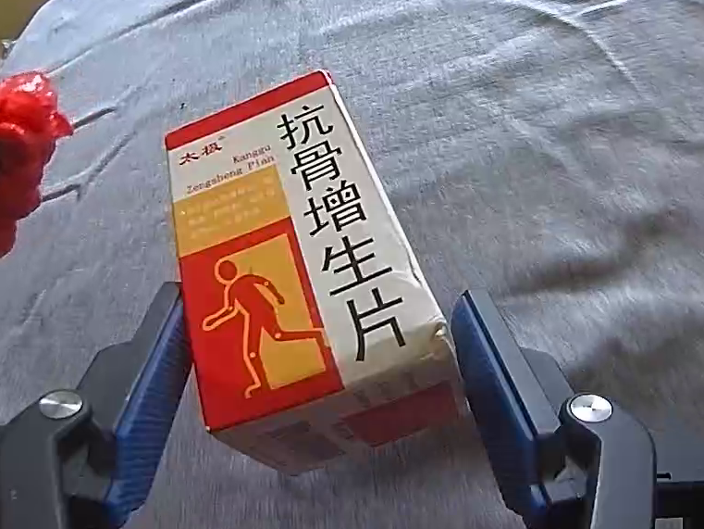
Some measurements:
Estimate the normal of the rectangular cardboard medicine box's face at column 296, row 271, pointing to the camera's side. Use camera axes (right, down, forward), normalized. [-0.21, -0.49, -0.84]
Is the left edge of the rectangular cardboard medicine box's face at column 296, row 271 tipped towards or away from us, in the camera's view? Away.
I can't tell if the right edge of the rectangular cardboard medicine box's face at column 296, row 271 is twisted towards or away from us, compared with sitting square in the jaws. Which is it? Towards.
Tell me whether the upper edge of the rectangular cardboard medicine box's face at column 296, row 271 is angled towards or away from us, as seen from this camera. Away.
